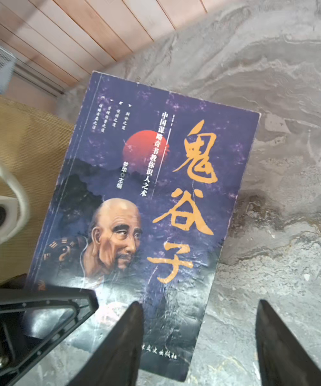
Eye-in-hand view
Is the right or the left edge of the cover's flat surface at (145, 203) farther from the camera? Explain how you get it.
Normal (right, down, forward): [-0.28, -0.10, -0.96]
Result: left

